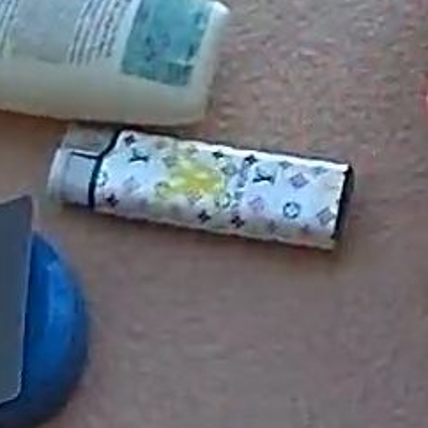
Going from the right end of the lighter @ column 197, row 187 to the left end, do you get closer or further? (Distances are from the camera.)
Further.
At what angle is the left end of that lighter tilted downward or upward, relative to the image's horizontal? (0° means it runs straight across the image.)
8° up.
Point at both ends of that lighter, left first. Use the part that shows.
column 48, row 163 and column 348, row 208
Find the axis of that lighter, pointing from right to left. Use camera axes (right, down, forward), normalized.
[-0.94, -0.11, 0.31]
